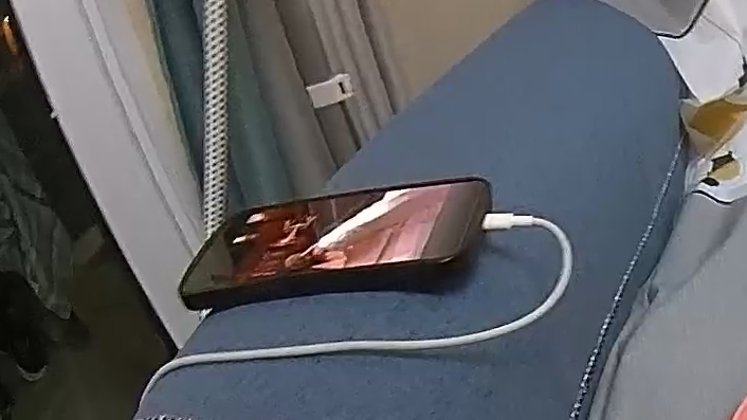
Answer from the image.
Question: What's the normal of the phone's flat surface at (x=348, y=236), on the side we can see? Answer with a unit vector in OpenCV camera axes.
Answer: (-0.28, -0.84, -0.47)

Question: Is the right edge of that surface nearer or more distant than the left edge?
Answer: nearer

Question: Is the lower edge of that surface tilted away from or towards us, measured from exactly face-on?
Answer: towards

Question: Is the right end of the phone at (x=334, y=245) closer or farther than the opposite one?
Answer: closer

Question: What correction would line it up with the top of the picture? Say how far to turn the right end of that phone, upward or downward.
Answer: turn it 9° down

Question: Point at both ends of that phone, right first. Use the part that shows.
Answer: (x=493, y=224) and (x=177, y=275)

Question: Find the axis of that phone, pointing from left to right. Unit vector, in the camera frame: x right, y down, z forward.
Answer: (0.93, -0.11, -0.35)

